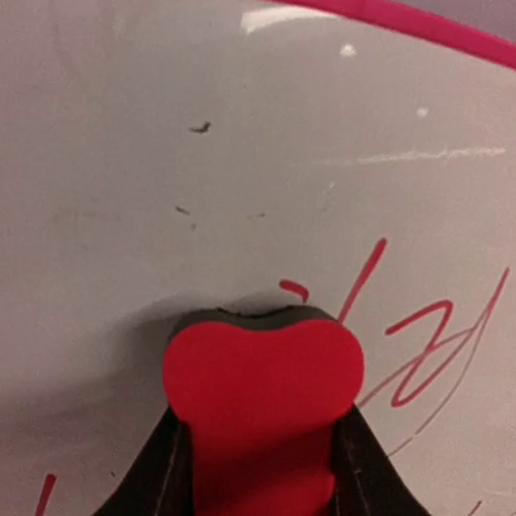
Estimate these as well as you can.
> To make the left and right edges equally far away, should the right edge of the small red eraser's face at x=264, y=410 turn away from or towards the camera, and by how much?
turn it towards the camera by 6°
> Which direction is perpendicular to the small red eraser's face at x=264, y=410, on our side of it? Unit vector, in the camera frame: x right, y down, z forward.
x=0.09, y=0.05, z=-1.00
